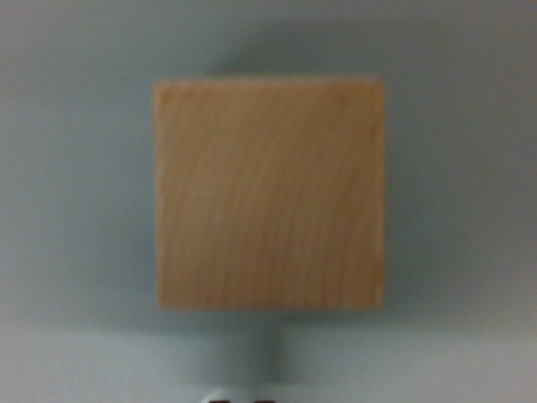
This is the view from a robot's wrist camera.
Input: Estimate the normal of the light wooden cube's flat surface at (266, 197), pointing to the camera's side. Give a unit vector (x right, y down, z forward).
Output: x=0.05, y=0.07, z=-1.00
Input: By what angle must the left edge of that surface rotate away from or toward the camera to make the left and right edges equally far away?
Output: turn it away from the camera by 2°
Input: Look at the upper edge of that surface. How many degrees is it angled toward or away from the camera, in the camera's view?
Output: toward the camera by 4°
